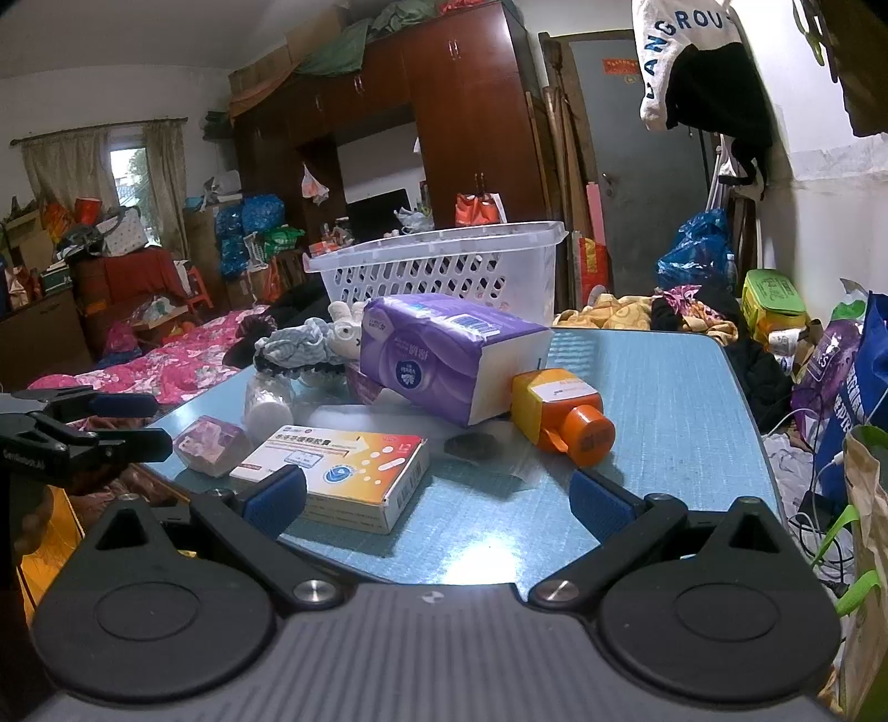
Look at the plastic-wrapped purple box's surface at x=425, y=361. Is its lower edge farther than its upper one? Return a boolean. True
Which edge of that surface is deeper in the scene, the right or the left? Left
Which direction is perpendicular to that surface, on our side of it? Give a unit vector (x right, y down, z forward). x=-0.66, y=0.12, z=-0.74
